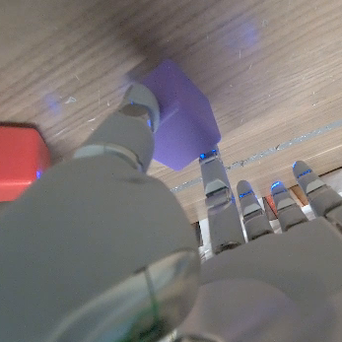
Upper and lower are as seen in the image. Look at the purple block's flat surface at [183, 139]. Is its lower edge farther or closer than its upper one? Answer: Farther.
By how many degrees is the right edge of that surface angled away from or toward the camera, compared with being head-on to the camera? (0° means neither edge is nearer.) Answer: 7° away from the camera.
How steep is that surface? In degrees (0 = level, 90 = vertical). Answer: 19°.
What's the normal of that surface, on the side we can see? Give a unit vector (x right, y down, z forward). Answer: (0.07, 0.72, -0.69)
